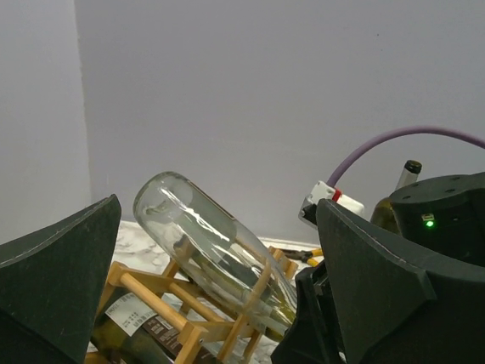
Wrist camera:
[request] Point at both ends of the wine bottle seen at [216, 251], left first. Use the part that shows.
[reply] [147, 182] and [291, 325]
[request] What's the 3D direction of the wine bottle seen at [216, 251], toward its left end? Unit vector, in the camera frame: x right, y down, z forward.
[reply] (-0.73, -0.66, 0.19)
